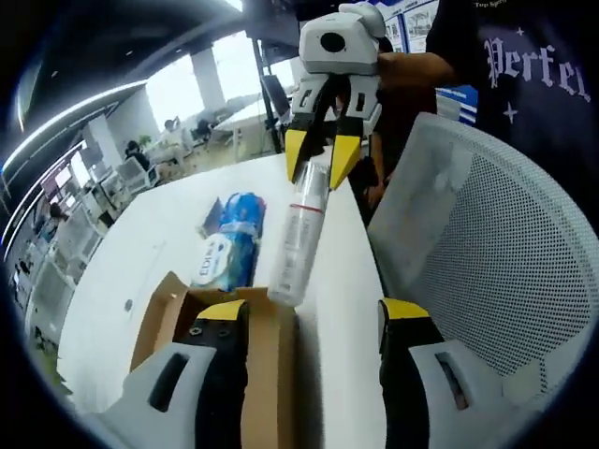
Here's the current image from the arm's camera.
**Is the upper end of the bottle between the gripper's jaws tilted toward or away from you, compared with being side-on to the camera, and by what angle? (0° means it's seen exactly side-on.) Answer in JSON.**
{"direction": "away", "degrees": 2}

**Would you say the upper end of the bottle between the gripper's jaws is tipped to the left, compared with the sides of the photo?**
No

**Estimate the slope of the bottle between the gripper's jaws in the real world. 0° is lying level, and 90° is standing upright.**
38°

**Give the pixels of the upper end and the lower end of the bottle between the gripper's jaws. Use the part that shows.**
<318, 163> and <284, 304>

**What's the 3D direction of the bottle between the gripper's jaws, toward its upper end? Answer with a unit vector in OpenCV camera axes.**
x=0.24, y=-0.97, z=0.07

